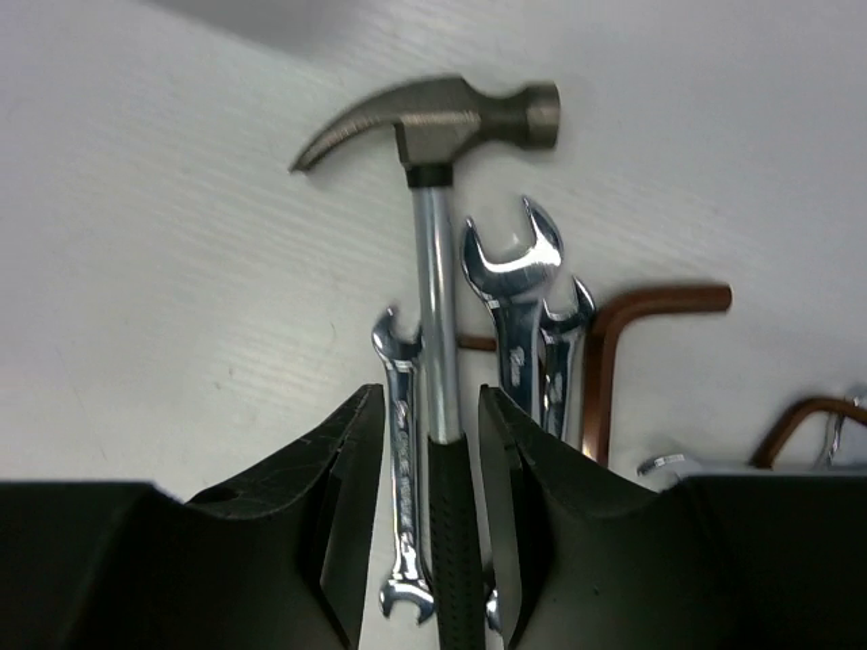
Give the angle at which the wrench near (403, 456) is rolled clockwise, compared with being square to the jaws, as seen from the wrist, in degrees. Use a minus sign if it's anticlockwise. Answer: -2
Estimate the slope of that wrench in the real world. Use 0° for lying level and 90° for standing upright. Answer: 1 degree
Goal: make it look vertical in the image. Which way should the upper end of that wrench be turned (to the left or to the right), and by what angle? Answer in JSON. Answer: {"turn": "right", "degrees": 3}
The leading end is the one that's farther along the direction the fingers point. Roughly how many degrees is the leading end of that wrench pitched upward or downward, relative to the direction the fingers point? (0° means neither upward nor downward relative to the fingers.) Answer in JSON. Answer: {"direction": "up", "degrees": 57}
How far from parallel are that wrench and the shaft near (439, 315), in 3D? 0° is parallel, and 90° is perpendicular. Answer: 2 degrees
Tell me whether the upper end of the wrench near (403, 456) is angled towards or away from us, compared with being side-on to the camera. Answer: towards
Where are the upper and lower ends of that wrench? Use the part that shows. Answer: (395, 307) and (413, 624)
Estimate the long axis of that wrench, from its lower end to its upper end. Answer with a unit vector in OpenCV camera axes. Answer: x=-0.03, y=-0.96, z=-0.29
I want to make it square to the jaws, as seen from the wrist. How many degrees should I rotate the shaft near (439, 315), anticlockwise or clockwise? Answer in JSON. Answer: {"turn": "clockwise", "degrees": 3}
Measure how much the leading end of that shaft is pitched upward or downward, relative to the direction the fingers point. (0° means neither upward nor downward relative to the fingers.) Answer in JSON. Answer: {"direction": "up", "degrees": 59}
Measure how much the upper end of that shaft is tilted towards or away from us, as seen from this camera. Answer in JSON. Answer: {"direction": "towards", "degrees": 19}
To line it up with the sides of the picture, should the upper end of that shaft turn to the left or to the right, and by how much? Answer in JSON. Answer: {"turn": "right", "degrees": 3}
